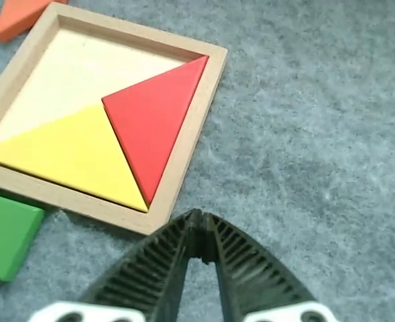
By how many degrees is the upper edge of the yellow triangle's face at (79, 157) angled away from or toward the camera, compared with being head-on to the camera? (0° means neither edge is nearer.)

22° away from the camera.

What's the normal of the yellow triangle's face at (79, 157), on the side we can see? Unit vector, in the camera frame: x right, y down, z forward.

[-0.05, -0.34, -0.94]

